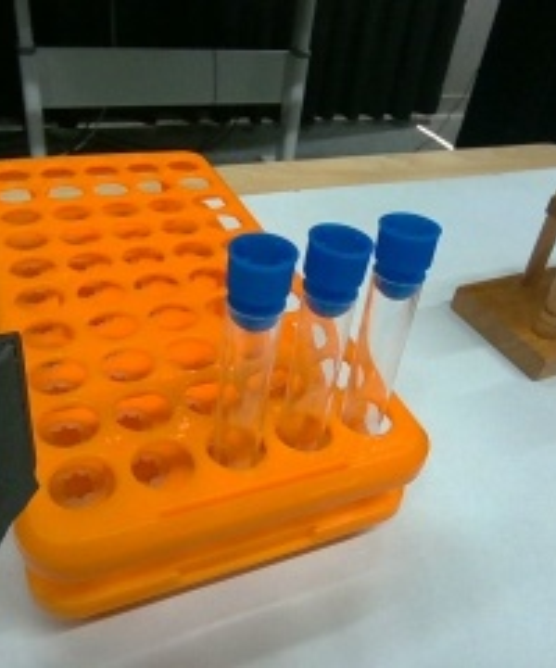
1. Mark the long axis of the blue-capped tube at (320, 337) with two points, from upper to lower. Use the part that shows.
(342, 224) and (299, 449)
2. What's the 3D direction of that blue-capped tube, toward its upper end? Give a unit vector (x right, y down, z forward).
(0.09, -0.74, -0.67)
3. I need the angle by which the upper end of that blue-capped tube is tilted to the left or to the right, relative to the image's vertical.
11° right
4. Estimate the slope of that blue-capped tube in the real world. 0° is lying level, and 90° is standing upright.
85°
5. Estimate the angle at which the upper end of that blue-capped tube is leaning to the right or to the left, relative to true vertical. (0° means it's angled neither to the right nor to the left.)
1° left
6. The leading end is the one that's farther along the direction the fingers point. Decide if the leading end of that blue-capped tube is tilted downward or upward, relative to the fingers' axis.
Down
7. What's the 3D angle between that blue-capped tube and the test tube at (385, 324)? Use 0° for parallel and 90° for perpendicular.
5°
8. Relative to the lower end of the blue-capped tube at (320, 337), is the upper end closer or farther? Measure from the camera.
Closer
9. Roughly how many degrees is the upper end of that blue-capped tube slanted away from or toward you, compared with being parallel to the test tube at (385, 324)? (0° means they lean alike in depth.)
5° toward
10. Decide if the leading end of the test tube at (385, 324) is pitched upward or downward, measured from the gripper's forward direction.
Down
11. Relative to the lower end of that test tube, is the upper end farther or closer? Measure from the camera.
Closer
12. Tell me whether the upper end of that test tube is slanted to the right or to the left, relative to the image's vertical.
Right
